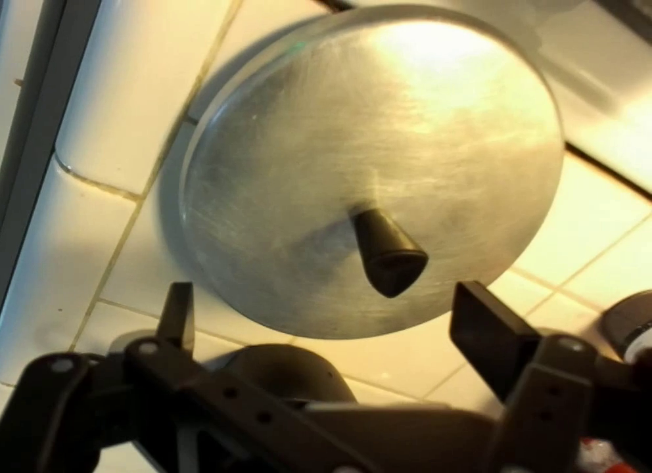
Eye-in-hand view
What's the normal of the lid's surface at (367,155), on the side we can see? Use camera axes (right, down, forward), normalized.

(0.20, 0.60, -0.78)

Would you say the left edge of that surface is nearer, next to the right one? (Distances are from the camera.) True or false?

True

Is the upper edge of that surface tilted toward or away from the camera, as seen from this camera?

Toward the camera

